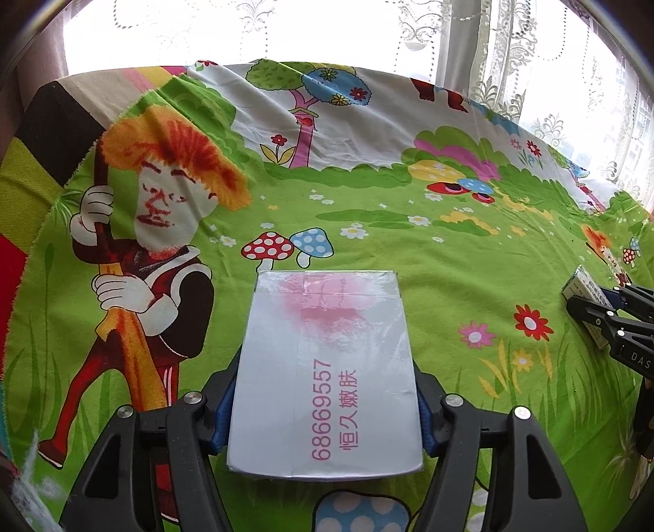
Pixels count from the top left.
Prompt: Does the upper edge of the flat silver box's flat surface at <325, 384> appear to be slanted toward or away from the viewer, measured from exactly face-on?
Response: Away.

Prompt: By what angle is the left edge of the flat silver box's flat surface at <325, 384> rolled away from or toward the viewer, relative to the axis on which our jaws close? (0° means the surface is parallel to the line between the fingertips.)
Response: 0°.

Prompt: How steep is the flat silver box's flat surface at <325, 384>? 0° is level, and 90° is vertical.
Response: 1°.

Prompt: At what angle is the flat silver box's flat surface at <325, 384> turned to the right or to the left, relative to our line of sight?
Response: 1° right.

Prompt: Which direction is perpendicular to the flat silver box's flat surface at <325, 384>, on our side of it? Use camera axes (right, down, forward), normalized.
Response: x=0.02, y=-0.69, z=-0.72

